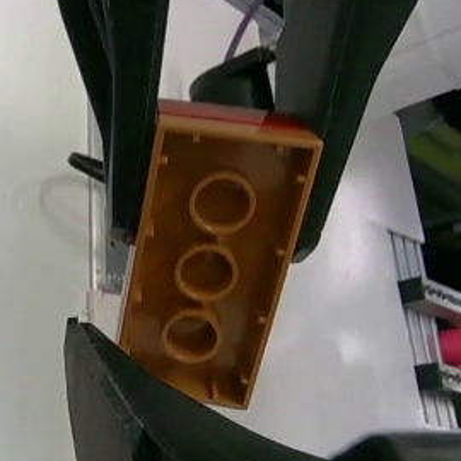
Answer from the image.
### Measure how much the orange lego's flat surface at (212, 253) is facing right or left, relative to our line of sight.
Right by 5 deg

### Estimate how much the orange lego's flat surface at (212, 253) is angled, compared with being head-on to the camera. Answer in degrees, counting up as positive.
-24

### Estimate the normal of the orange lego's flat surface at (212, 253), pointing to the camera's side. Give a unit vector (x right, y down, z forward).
[0.10, 0.37, -0.92]

